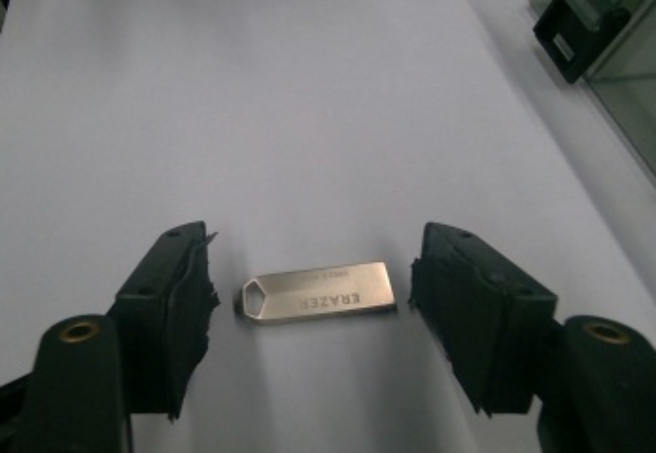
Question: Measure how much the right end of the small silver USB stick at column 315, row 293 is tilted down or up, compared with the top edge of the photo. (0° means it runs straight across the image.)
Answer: up by 6 degrees

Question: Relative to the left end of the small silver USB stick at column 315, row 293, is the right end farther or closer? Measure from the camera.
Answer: farther

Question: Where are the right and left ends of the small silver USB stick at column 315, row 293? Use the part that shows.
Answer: column 392, row 285 and column 240, row 302

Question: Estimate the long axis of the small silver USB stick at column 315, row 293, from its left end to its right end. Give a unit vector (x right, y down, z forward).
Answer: (0.98, -0.10, 0.19)

